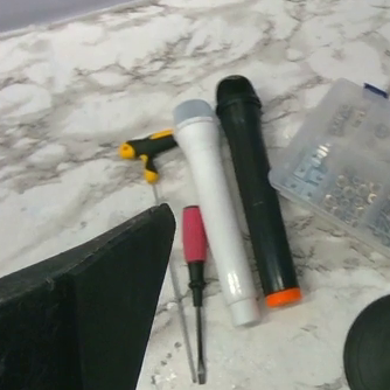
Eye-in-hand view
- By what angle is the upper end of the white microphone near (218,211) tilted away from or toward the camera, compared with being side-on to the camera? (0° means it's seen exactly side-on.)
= Away from the camera by 18 deg.
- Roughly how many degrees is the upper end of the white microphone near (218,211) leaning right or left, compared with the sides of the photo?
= Left by 15 deg.
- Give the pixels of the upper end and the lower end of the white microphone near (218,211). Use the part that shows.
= (188,100) and (249,325)
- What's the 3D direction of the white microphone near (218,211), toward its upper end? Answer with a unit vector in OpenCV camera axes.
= x=-0.23, y=-0.91, z=0.33
